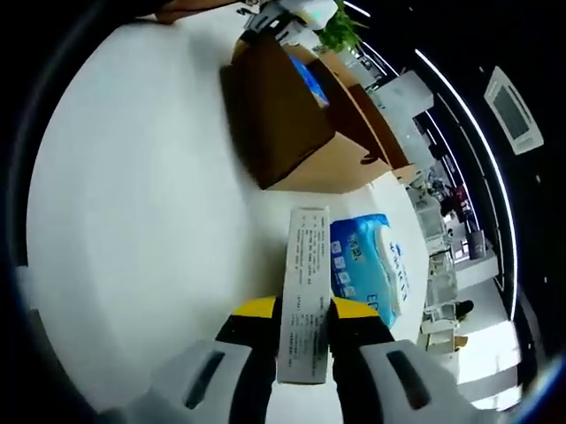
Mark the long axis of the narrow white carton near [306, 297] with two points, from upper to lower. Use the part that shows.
[308, 208] and [302, 383]

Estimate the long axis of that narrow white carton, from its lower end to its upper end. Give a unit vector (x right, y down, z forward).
(0.09, -0.80, 0.59)

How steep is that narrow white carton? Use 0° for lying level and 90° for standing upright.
3 deg

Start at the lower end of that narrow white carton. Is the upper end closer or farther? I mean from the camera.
farther

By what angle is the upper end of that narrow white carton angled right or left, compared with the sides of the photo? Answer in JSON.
{"direction": "right", "degrees": 2}

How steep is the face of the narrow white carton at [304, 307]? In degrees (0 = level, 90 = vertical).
39 deg

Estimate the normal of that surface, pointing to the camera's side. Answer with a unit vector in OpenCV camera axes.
(0.01, -0.59, -0.80)

